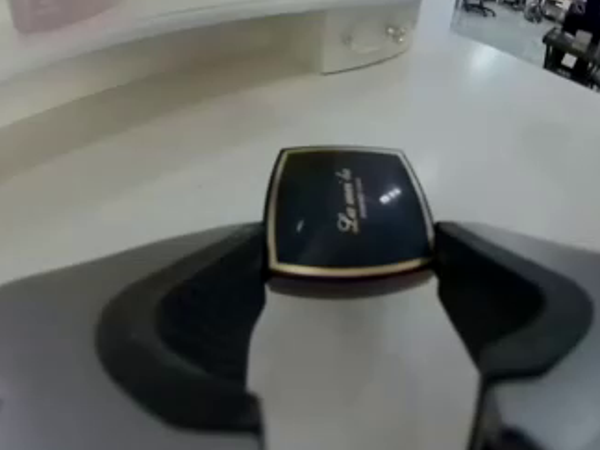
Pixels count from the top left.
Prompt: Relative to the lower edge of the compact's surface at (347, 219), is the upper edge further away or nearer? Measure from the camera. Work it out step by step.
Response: Normal (right, down, forward): x=-0.10, y=-0.46, z=-0.88
Result: Further away

